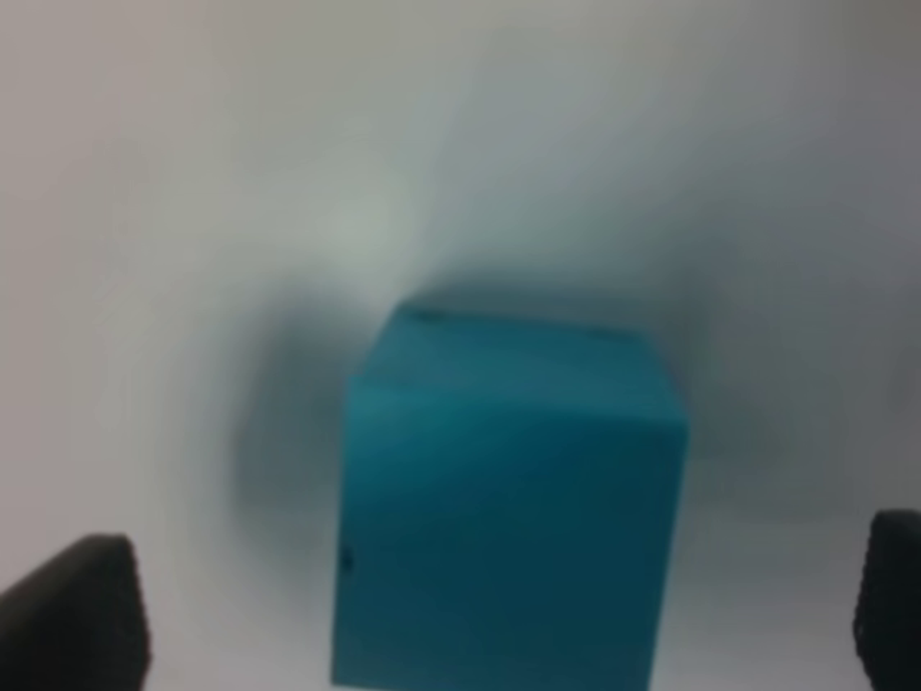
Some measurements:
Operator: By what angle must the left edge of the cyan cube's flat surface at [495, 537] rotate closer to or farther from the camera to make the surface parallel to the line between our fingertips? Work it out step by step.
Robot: Normal (right, down, forward): [-0.04, 0.23, -0.97]
Line between the fingertips: [1.00, 0.01, 0.03]
Result: Turn it closer to the camera by 4 degrees
